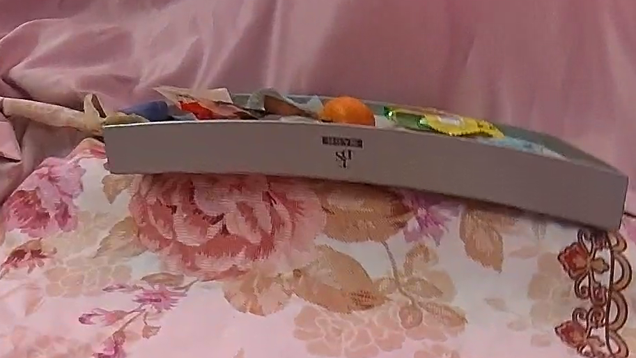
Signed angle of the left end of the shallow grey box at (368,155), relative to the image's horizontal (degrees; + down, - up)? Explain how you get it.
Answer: Ends: left (103,153); right (625,205)
Result: -6
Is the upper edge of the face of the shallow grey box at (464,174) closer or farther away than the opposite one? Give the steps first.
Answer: Normal (right, down, forward): x=-0.16, y=0.25, z=-0.96
Result: closer
